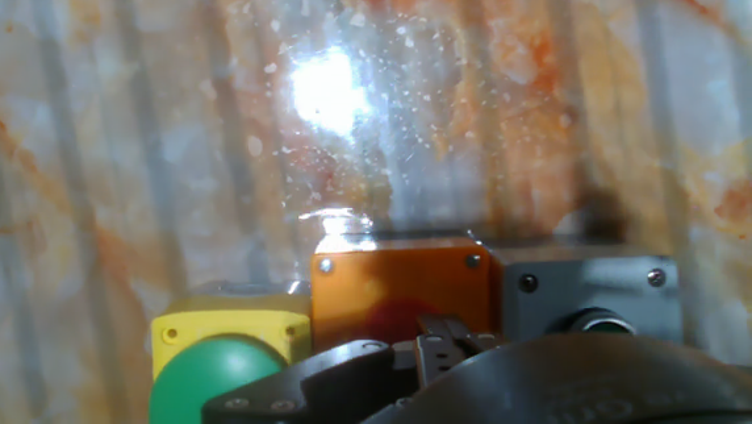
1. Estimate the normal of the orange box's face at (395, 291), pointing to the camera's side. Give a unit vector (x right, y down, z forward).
x=0.01, y=-0.01, z=-1.00
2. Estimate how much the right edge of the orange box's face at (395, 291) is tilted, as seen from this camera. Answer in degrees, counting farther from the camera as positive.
2
